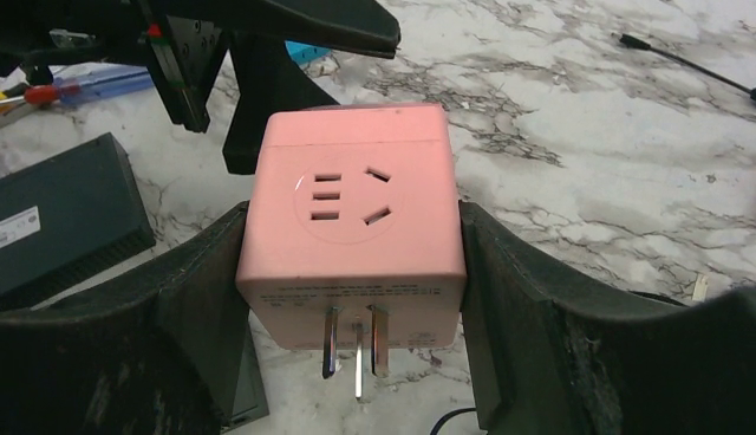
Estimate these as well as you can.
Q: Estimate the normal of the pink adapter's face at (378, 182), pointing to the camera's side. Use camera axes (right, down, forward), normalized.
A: [-0.05, -0.53, -0.85]
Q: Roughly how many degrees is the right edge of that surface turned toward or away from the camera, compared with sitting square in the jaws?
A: toward by 1 deg
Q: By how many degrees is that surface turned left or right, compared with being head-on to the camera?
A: left by 3 deg
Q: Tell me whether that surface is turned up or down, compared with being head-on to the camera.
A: up
